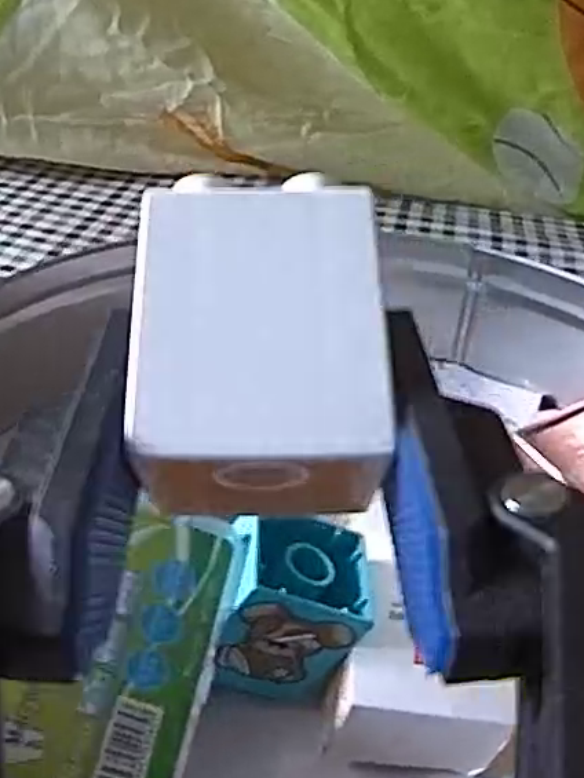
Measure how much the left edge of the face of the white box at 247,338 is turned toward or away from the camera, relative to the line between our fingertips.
away by 2°
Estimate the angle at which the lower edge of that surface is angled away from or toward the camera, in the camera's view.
toward by 23°
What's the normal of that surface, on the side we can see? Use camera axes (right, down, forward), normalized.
x=0.01, y=-0.34, z=-0.94
